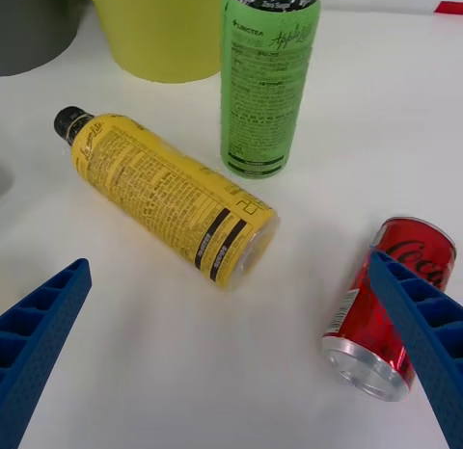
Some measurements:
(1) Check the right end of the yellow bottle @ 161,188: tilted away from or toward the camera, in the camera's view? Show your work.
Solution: Ends: right 258,259; left 60,111
Axis, left to right (right, down, forward): [0.78, 0.56, -0.28]
Result: toward
